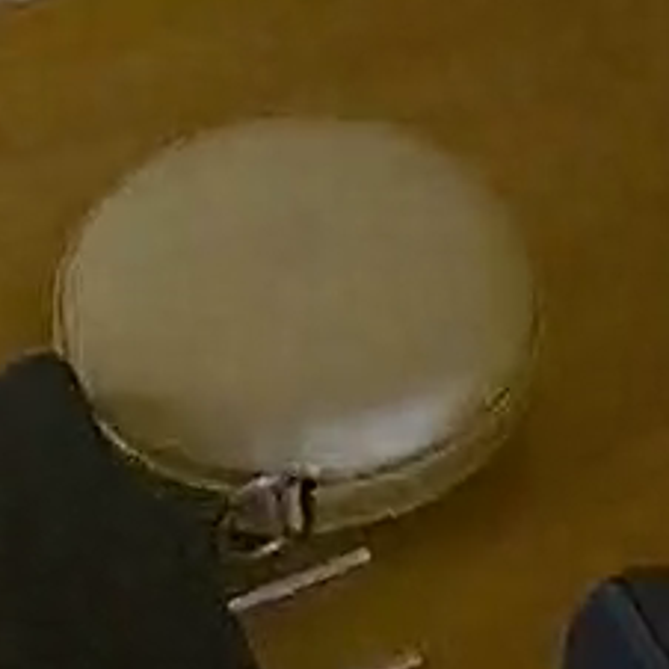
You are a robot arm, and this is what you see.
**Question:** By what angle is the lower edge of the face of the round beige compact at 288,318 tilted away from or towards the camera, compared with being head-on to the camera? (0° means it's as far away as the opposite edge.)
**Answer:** Towards by 38°.

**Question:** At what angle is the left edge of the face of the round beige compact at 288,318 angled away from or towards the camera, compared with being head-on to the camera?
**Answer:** Away by 2°.

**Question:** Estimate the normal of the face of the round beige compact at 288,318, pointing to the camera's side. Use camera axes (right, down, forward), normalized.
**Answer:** (-0.01, -0.61, -0.79)

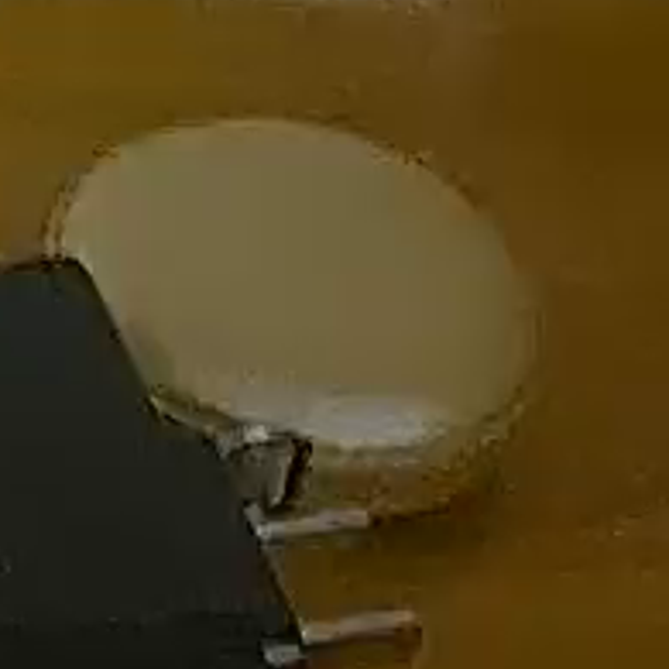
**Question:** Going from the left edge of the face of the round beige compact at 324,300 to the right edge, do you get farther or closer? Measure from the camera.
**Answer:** Farther.

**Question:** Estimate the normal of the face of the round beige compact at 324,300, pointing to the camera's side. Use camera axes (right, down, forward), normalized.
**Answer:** (0.24, -0.72, -0.65)

